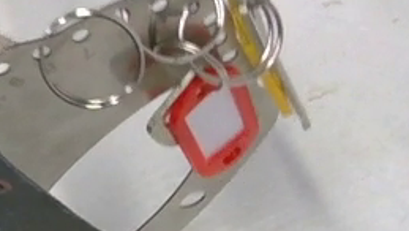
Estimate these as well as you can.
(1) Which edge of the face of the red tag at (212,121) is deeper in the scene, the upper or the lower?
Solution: Lower
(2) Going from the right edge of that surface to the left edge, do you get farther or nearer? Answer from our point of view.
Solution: Nearer
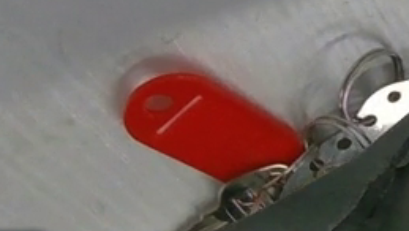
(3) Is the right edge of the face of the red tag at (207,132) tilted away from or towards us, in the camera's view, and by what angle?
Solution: 6 degrees away
